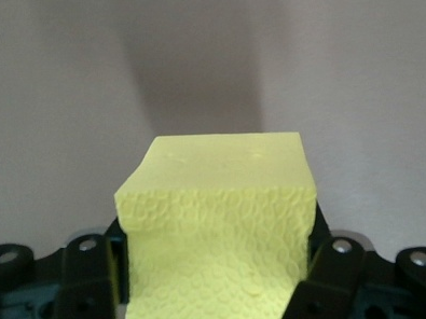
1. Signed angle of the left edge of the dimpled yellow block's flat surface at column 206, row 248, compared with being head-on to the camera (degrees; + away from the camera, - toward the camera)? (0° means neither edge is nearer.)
8
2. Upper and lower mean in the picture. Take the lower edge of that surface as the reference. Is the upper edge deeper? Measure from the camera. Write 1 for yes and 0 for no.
0
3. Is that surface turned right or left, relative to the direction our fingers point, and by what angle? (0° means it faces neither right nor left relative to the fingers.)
left by 1 degree
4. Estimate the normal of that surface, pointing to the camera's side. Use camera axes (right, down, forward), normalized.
(-0.11, 0.30, -0.95)
